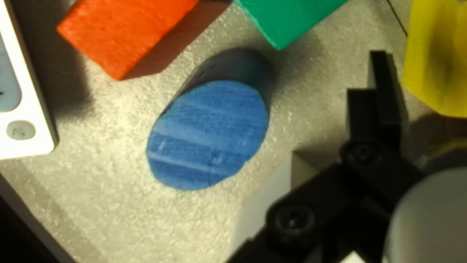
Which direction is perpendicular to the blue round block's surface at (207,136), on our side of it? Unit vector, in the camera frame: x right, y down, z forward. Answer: x=-0.12, y=0.36, z=-0.93
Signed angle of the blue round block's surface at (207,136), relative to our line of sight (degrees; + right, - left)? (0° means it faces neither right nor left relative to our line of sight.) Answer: -11
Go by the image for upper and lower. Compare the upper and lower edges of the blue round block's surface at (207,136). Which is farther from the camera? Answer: Lower
